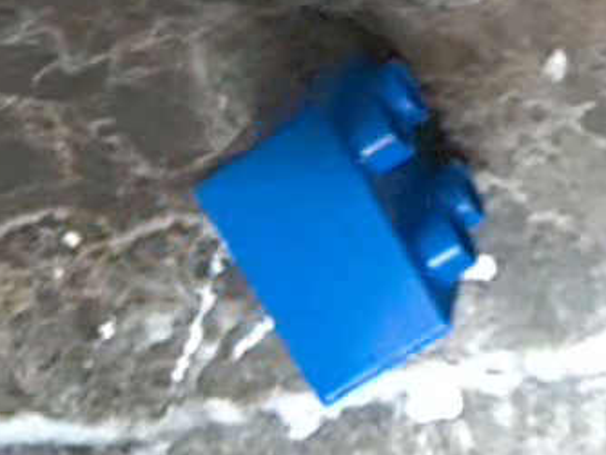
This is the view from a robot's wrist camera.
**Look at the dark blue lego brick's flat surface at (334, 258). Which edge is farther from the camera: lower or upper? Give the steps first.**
Normal (right, down, forward): (-0.21, 0.33, -0.92)
Result: lower

